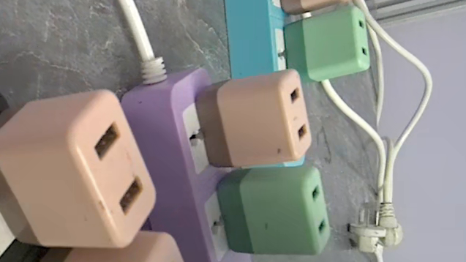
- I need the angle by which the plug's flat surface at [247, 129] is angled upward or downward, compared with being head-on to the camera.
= down by 19 degrees
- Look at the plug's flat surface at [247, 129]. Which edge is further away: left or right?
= left
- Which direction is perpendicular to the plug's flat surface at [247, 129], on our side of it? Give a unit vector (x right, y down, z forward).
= [-0.36, 0.31, -0.88]
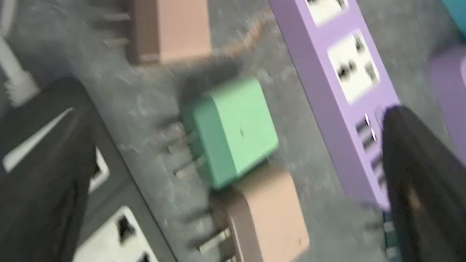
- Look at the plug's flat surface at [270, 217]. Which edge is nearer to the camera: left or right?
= left
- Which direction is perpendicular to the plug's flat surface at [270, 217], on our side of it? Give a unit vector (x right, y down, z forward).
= [0.46, 0.08, -0.88]
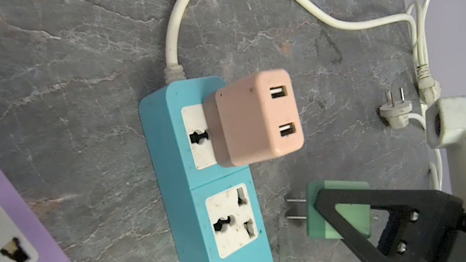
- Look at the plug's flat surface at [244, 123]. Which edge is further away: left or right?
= left
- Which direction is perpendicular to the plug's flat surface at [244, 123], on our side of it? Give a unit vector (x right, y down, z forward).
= [-0.68, 0.18, -0.71]
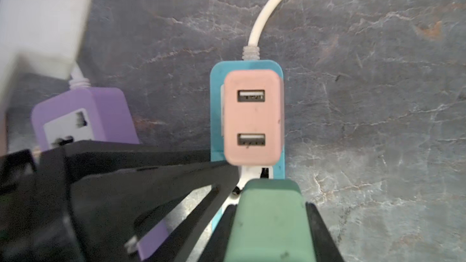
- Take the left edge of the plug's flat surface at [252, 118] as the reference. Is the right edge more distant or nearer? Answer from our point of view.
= nearer
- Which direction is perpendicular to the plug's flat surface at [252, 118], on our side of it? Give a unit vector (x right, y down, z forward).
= [-0.26, 0.14, -0.96]
